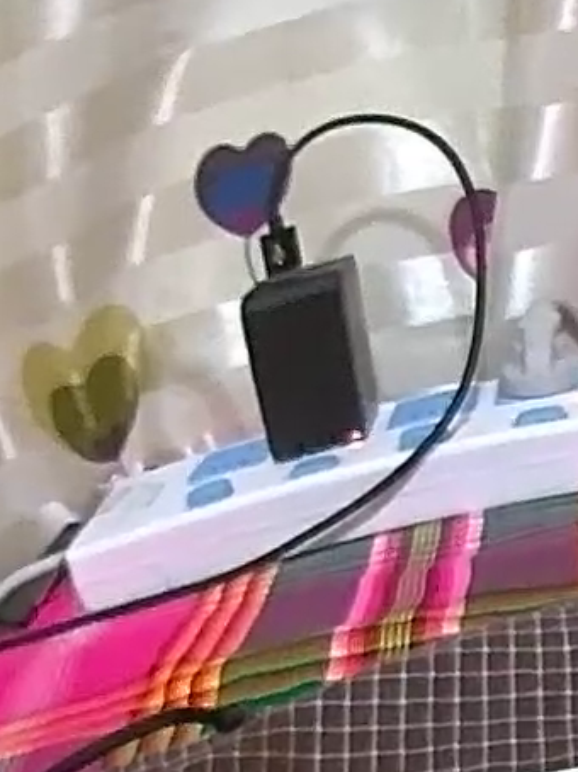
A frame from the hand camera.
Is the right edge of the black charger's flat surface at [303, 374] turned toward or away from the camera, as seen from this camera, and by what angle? toward by 6°
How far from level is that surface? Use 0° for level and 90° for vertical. 87°
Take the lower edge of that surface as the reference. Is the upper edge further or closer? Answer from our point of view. closer
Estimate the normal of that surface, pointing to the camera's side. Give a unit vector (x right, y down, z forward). (-0.10, 0.30, -0.95)
